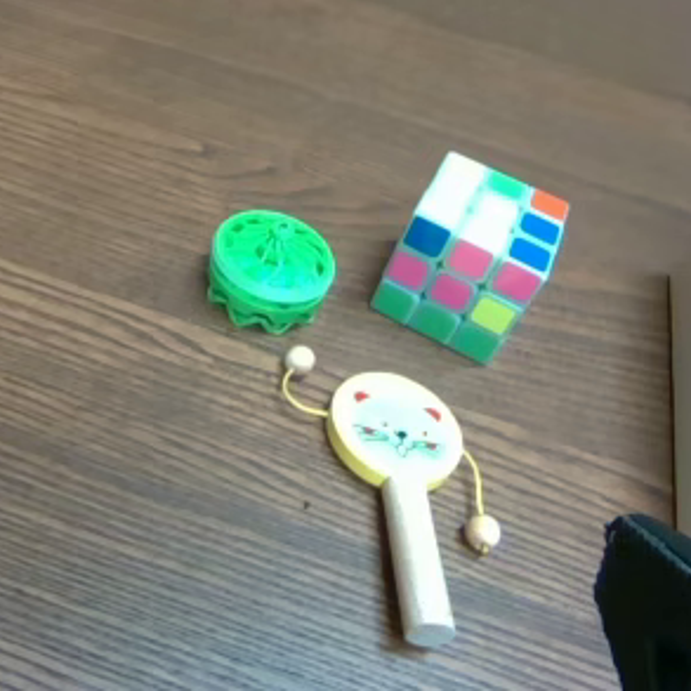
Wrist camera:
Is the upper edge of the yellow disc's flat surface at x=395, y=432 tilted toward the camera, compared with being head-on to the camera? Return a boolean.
False
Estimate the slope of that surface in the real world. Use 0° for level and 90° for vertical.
4 deg
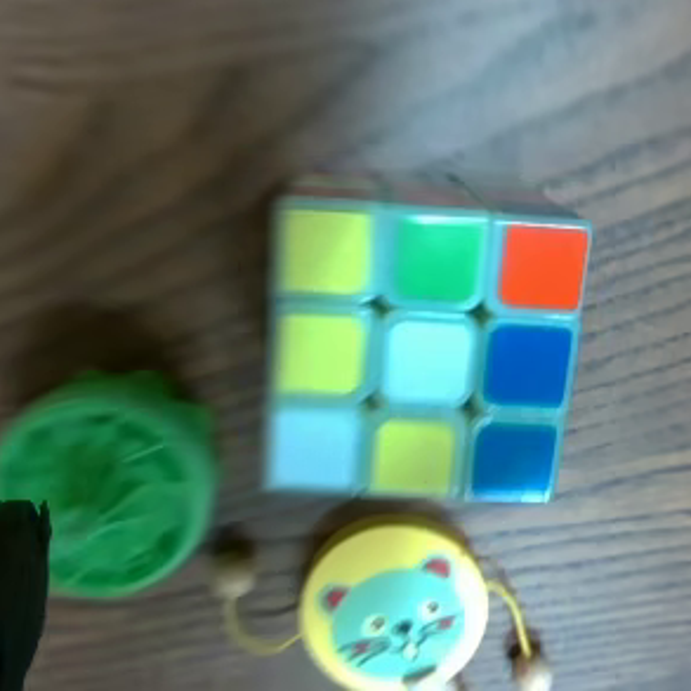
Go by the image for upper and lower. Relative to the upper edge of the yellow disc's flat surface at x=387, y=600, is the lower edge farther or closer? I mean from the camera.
Farther
